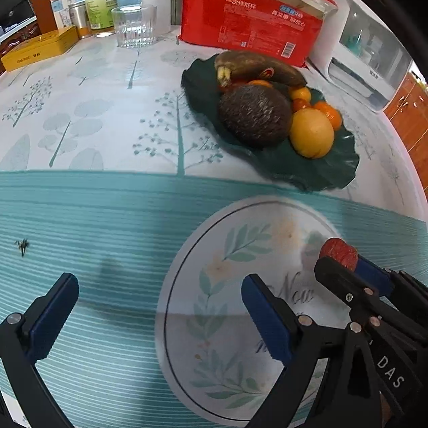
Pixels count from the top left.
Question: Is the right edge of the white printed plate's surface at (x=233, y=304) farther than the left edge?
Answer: yes

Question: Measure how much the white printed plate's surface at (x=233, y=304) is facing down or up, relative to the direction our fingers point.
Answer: up by 37 degrees

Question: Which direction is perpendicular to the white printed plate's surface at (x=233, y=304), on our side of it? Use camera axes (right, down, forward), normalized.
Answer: (0.22, -0.39, -0.89)

